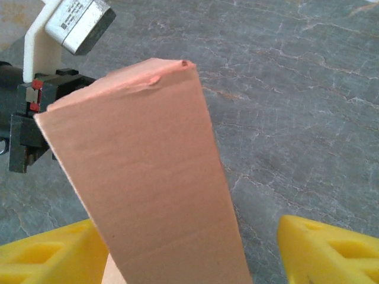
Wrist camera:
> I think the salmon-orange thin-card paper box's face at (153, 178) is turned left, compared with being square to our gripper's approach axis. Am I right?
no
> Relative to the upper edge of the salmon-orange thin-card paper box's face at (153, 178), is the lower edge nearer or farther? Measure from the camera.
farther
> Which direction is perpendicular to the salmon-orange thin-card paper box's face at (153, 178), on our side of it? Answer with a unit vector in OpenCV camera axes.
(0.20, 0.34, -0.92)
